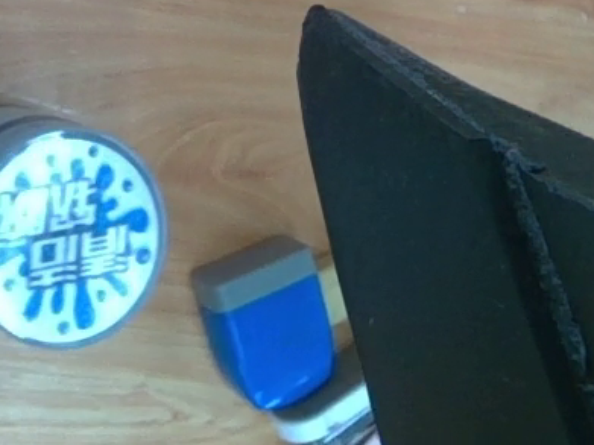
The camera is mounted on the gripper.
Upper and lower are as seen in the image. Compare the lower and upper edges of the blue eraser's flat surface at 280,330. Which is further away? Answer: Lower
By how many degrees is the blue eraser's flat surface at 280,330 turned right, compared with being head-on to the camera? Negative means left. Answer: 34
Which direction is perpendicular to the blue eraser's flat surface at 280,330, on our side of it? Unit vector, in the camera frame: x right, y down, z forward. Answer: [0.55, 0.18, -0.81]
